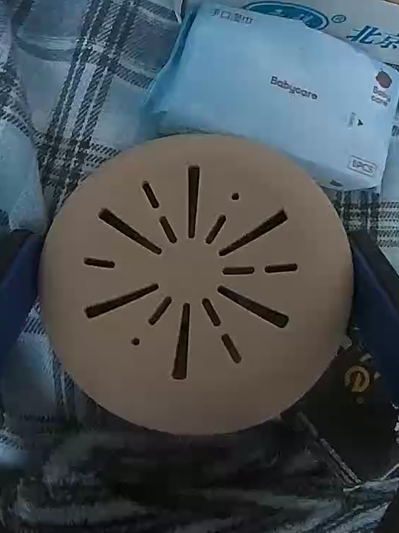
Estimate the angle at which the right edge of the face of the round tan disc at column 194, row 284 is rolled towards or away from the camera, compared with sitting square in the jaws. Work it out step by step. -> Normal (right, down, forward): x=-0.05, y=-0.21, z=-0.98
Line between the fingertips: x=1.00, y=0.00, z=0.03
Result: 5° towards
